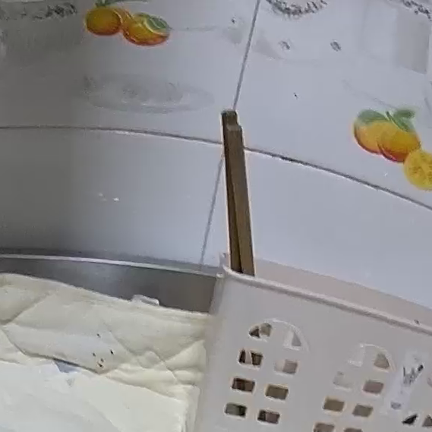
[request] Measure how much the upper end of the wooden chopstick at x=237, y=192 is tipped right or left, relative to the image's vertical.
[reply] left by 4°
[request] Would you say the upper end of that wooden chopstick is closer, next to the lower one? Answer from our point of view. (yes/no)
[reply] yes
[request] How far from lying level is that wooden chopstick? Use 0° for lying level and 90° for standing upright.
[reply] 63°
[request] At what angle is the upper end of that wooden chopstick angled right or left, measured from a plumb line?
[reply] left by 15°
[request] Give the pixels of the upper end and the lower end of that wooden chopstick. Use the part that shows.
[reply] x=230, y=110 and x=242, y=275
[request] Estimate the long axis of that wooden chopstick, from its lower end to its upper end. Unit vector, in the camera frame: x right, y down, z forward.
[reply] [-0.08, -0.87, -0.48]
